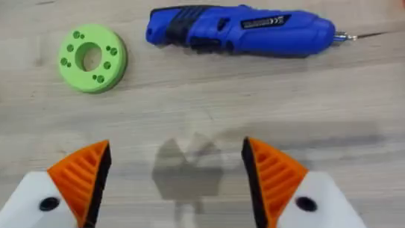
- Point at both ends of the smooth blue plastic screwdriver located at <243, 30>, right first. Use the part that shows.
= <356, 39> and <146, 23>
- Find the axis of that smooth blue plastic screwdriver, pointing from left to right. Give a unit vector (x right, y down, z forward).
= [0.99, 0.14, -0.07]
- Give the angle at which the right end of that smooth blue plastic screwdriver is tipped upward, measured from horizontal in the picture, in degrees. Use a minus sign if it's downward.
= -4
